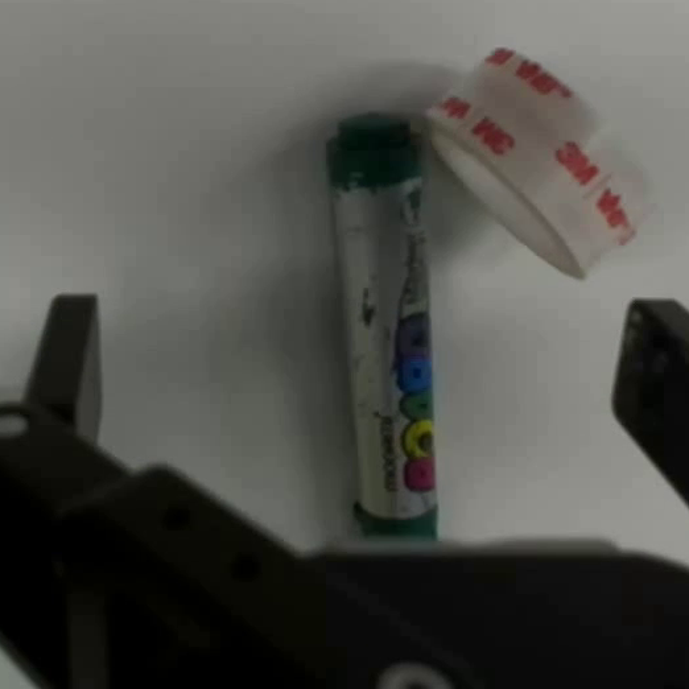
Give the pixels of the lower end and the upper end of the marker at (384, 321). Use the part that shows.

(403, 538) and (367, 115)

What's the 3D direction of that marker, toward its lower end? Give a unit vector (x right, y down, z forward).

x=0.08, y=0.90, z=0.43

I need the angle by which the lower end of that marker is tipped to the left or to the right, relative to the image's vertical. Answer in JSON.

{"direction": "right", "degrees": 5}

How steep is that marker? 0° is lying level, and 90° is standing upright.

2°

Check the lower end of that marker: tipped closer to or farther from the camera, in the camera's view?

farther

